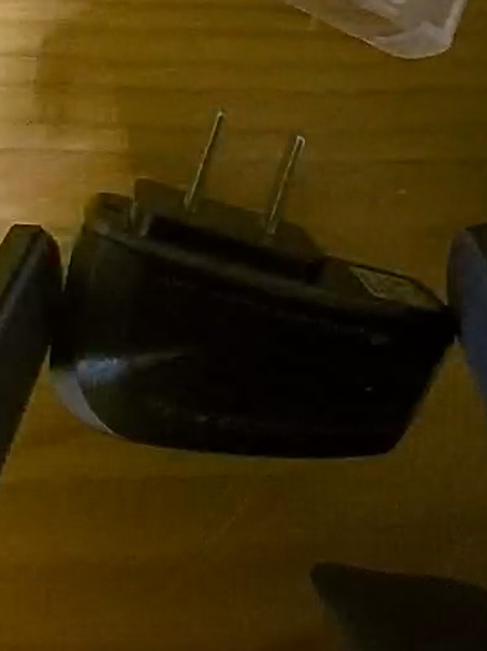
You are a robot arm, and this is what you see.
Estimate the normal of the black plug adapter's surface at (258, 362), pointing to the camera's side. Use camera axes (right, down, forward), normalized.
(0.15, 0.48, -0.87)

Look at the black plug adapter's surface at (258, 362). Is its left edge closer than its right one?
yes

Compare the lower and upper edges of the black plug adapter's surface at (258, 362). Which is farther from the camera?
the lower edge

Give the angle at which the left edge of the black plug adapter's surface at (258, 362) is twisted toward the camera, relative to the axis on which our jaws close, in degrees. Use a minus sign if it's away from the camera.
8

